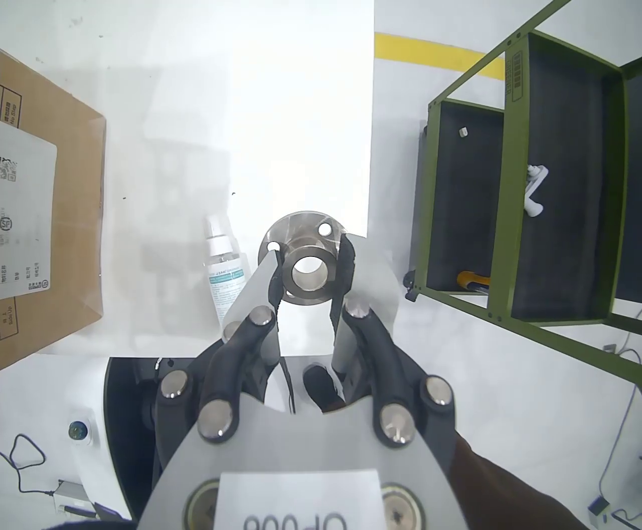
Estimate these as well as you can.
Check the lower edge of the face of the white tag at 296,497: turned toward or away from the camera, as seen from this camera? Toward the camera.
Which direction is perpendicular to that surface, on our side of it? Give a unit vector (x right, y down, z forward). [0.02, -0.82, -0.57]
